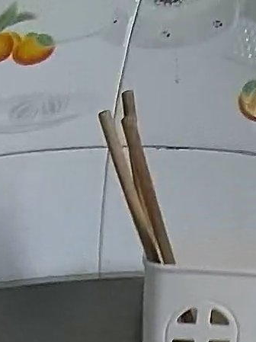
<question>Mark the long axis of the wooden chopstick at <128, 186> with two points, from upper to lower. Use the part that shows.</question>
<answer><103, 110> and <156, 263></answer>
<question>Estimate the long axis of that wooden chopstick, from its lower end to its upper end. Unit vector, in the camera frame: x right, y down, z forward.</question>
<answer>[-0.35, -0.94, 0.02]</answer>
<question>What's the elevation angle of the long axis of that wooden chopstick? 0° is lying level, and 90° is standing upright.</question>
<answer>66°</answer>
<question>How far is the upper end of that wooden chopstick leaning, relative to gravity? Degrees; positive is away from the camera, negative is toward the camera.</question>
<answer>1</answer>
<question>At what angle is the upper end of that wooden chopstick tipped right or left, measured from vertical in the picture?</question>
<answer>Left by 19°</answer>
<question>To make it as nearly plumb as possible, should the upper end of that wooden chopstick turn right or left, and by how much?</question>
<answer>Turn it right by 24°</answer>
